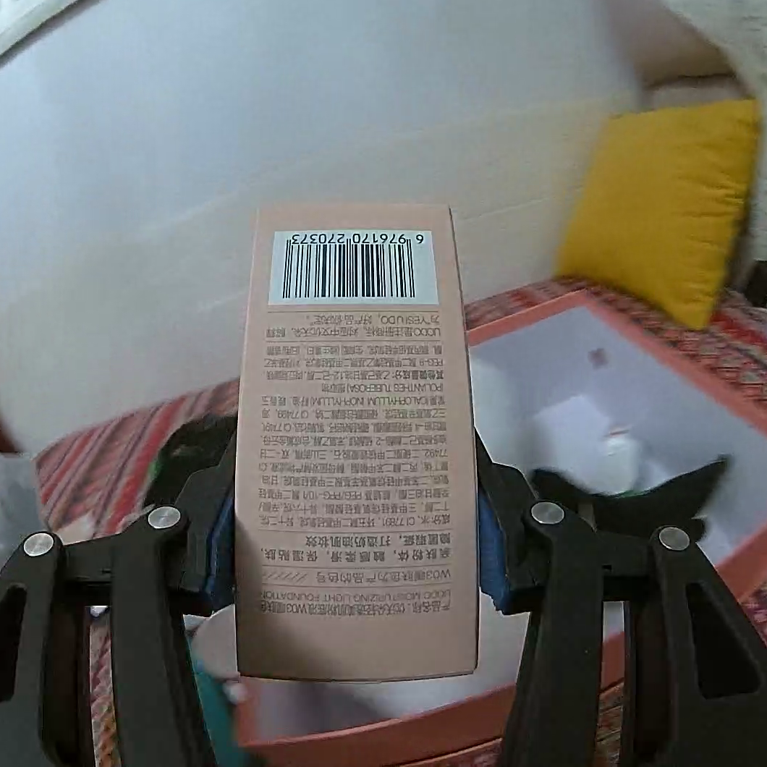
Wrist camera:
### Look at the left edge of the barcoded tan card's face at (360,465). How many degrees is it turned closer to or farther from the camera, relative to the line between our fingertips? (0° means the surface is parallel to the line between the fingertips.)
farther by 1°

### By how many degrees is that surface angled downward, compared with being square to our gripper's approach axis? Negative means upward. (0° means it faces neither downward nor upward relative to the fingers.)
-40

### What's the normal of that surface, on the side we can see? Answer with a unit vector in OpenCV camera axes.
[0.04, -0.28, -0.96]

